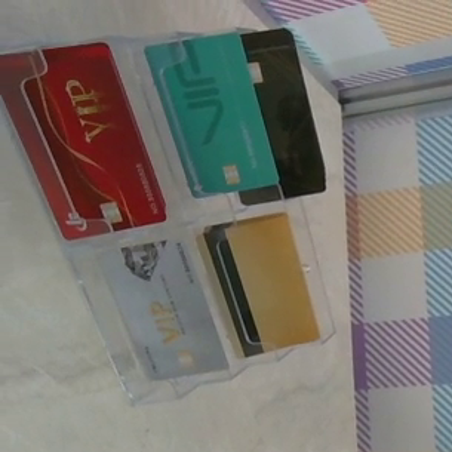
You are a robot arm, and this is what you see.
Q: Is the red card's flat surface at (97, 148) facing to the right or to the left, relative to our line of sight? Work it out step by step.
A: Normal (right, down, forward): x=-0.08, y=0.13, z=-0.99
Result: to the left
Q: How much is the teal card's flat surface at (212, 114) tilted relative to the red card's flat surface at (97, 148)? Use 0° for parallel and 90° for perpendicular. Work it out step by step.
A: Normal (right, down, forward): x=-0.19, y=0.17, z=-0.97
Other normal: x=-0.08, y=0.13, z=-0.99
Result: 7 degrees
